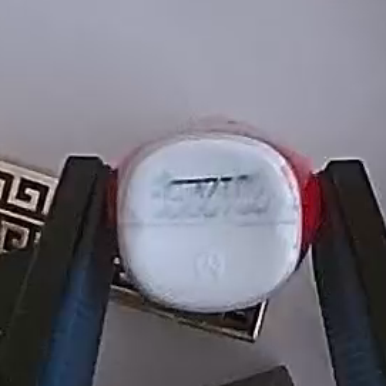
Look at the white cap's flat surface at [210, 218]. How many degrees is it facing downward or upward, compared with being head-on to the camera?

4° down

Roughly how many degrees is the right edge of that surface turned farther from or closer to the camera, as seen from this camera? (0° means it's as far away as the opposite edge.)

1° closer

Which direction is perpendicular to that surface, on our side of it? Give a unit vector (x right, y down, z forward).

[-0.04, 0.03, -1.00]

